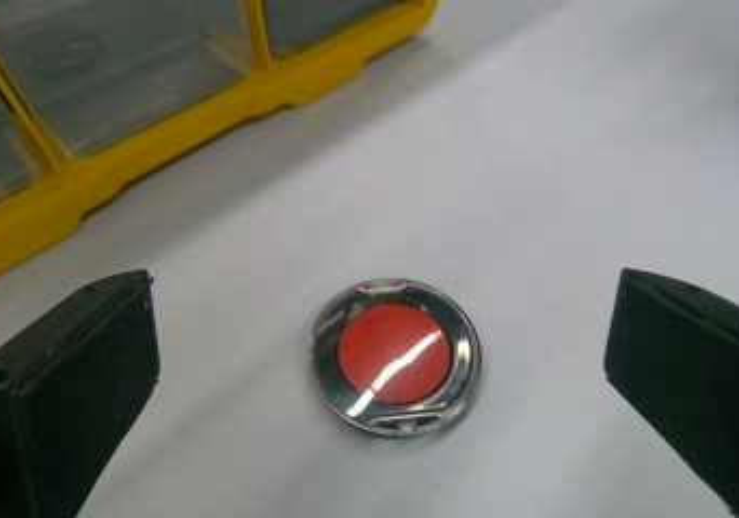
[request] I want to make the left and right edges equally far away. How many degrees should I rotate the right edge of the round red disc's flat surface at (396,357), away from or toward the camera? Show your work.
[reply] Normal (right, down, forward): [0.01, -0.60, -0.80]
Result: turn it 4° toward the camera
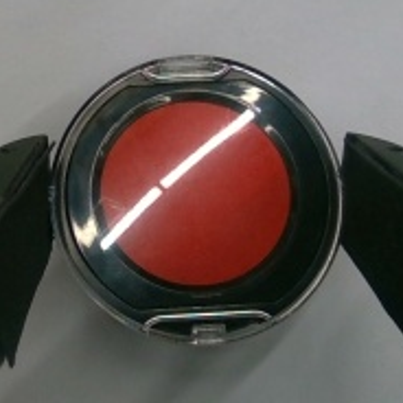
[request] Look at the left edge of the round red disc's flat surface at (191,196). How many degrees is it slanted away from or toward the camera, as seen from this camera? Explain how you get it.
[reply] Normal (right, down, forward): [0.09, -0.20, -0.98]
Result: 4° toward the camera
